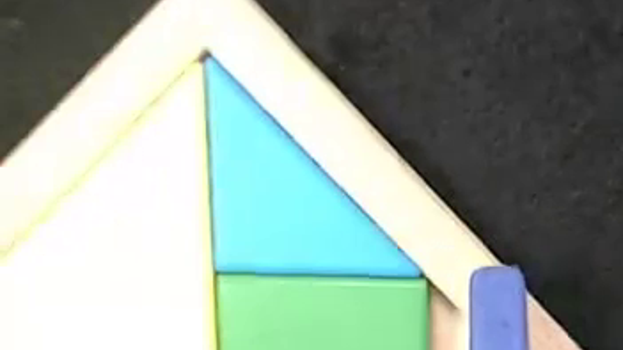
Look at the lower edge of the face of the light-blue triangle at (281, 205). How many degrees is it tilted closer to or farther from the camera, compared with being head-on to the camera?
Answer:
farther by 3 deg
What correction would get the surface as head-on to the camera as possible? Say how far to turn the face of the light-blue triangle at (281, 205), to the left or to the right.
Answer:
turn it right by 14 deg
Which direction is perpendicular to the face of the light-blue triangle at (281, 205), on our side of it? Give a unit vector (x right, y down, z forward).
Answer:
(-0.21, 0.01, -0.98)
